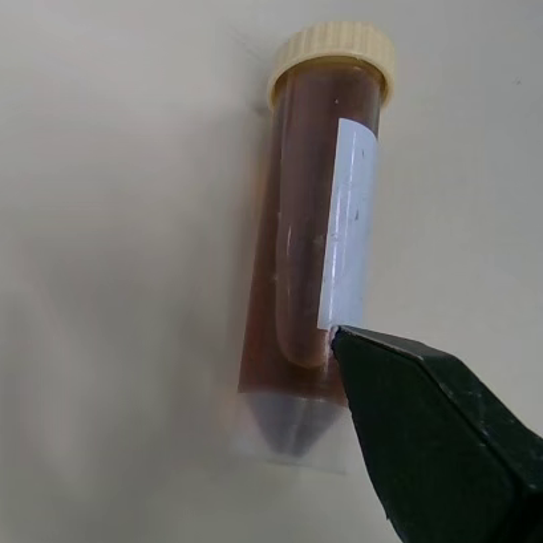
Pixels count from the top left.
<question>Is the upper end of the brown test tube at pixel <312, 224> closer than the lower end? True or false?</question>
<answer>false</answer>
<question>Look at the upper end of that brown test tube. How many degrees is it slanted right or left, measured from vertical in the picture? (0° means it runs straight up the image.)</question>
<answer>right by 8 degrees</answer>
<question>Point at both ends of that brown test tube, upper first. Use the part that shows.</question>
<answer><338, 22> and <287, 400></answer>
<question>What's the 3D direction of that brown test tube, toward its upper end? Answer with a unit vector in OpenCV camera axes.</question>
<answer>(0.13, -0.93, 0.33)</answer>
